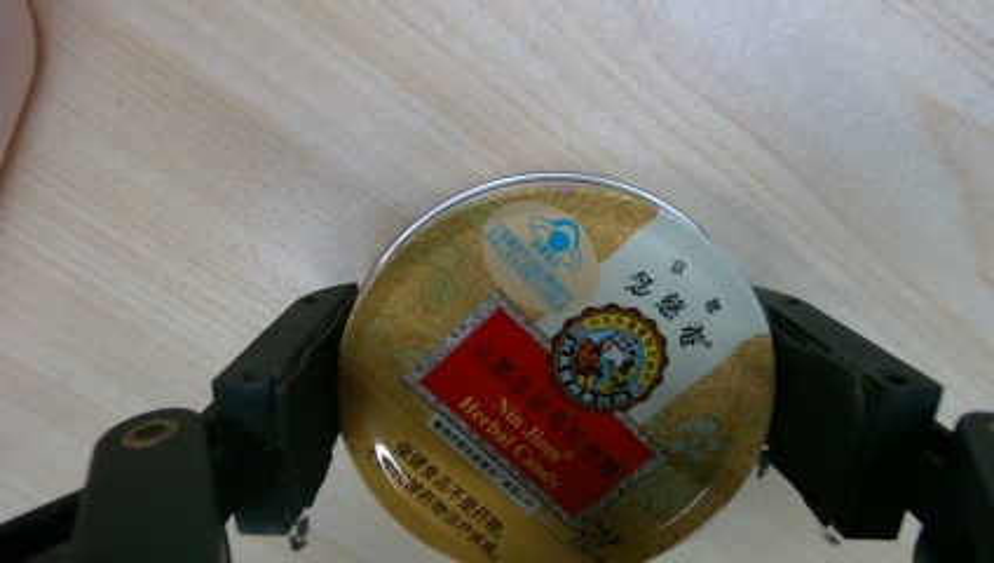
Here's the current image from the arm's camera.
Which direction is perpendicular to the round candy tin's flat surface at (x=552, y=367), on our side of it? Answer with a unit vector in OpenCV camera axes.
(-0.03, 0.21, -0.98)
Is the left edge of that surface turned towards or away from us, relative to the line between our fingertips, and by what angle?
Away by 2°
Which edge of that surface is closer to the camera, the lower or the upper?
Upper
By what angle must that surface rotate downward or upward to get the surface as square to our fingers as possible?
Turn it down by 6°
